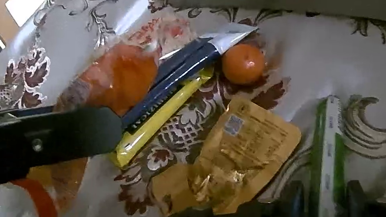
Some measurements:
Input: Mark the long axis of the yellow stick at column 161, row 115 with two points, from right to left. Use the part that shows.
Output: column 211, row 70 and column 114, row 163
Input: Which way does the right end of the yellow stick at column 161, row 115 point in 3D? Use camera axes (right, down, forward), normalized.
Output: (0.72, -0.65, 0.27)
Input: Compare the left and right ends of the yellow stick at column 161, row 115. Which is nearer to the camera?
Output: The left end.
